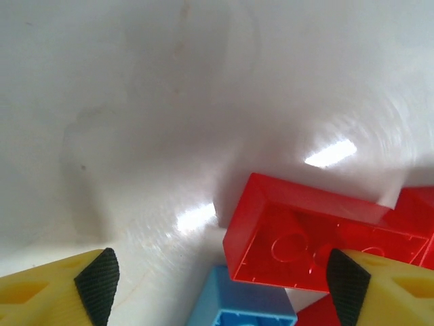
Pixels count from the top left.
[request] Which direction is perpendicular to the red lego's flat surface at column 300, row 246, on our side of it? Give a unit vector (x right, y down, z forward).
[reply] [0.13, 0.37, -0.92]
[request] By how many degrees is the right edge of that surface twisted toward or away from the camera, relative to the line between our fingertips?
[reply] 8 deg away
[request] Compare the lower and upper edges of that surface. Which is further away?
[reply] Lower
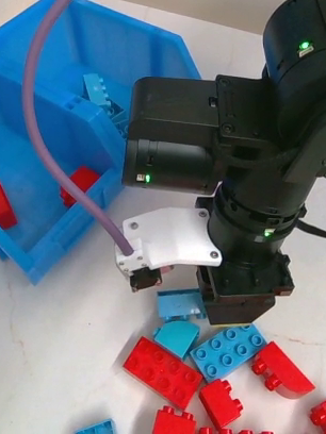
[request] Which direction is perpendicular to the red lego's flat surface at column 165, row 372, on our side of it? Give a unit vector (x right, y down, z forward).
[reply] [-0.02, -0.49, -0.87]
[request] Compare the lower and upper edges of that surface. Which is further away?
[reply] Upper
